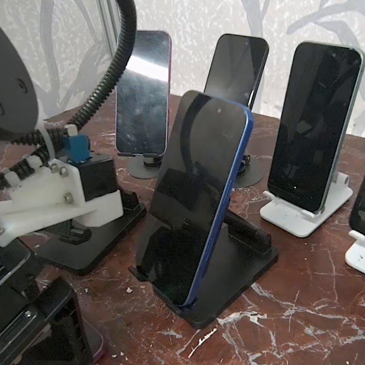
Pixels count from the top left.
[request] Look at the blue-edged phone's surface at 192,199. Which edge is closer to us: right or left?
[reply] Right.
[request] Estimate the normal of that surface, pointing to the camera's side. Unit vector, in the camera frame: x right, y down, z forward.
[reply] [-0.71, -0.13, -0.69]
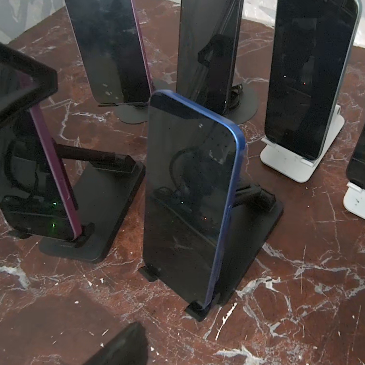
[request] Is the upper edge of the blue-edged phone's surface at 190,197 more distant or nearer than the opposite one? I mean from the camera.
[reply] Nearer.
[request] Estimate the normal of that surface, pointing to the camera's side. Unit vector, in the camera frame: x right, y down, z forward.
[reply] [-0.72, 0.31, -0.63]
